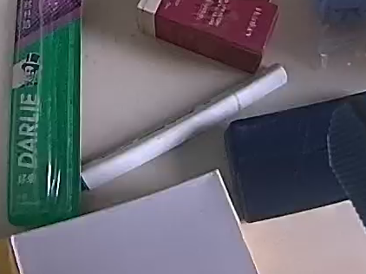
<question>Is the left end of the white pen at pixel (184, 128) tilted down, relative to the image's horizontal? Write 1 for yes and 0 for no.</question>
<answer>1</answer>
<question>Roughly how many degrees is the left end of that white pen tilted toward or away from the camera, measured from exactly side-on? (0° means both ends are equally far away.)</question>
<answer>9° toward the camera.</answer>
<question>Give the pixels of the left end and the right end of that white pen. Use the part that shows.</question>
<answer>(80, 181) and (285, 70)</answer>
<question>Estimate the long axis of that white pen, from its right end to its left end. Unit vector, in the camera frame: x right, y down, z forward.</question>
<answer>(-0.87, 0.48, -0.13)</answer>
